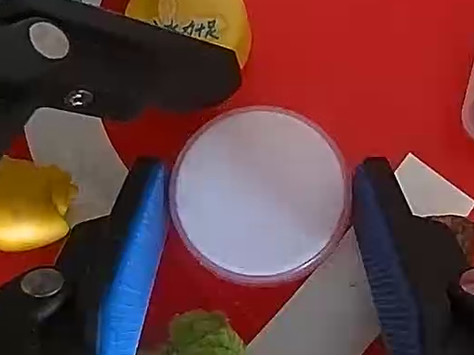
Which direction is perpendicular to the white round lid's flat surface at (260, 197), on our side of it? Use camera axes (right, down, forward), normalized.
(-0.06, -0.29, -0.96)
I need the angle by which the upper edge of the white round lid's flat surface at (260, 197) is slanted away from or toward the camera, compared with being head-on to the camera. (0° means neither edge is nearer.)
15 degrees away from the camera
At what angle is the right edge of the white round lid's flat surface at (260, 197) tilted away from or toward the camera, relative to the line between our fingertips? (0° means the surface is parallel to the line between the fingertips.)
2 degrees toward the camera
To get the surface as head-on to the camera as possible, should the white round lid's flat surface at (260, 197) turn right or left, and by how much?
turn it 1 degree right
